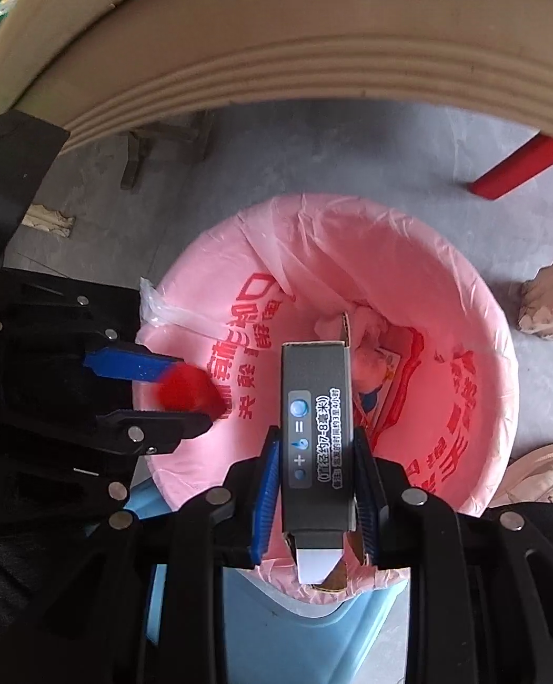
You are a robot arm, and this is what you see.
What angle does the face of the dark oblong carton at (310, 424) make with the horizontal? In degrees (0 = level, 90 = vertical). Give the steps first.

Normal (right, down, forward): (-0.14, -0.34, -0.93)
Up: (-0.42, -0.08, -0.90)
Result: 22°

